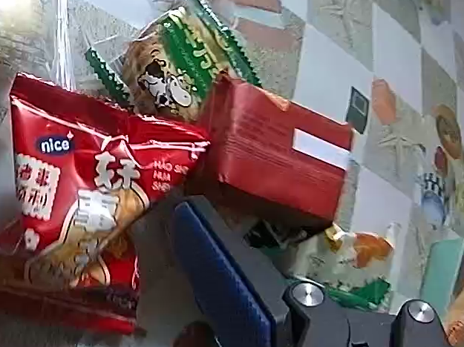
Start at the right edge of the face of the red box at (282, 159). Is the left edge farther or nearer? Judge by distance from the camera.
nearer
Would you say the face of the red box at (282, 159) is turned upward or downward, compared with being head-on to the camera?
up
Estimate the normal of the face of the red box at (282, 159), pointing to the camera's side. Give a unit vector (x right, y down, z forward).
[0.53, -0.18, -0.83]
